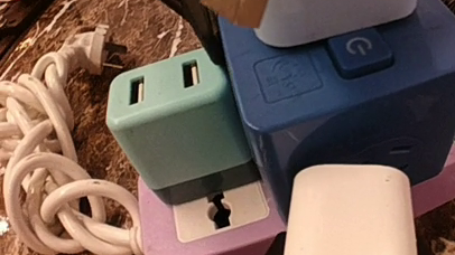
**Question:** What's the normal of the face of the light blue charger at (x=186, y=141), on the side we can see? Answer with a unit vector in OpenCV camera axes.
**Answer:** x=0.13, y=0.67, z=-0.73

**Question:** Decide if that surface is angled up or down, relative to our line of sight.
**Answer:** Down

